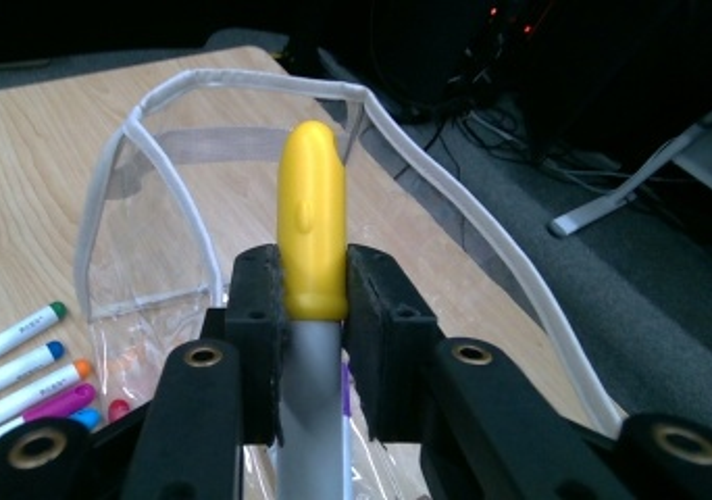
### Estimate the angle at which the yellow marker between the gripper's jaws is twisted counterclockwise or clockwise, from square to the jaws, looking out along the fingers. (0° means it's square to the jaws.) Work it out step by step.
Ends: upper (314, 121); lower (313, 319)
Axis, lower to upper (right, down, forward): x=-0.02, y=-0.96, z=0.26
Fingers: x=-0.17, y=-0.31, z=0.94
Result: 1° clockwise

